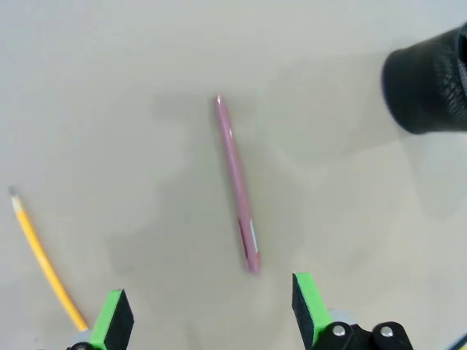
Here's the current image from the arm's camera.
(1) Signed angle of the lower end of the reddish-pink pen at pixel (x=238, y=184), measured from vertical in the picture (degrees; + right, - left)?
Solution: 12
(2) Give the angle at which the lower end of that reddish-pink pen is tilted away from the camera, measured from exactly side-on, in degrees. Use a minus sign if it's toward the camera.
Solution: 7
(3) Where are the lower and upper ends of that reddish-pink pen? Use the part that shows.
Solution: (x=255, y=274) and (x=218, y=95)
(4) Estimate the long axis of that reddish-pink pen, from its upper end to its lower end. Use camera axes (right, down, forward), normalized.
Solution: [0.20, 0.98, 0.08]
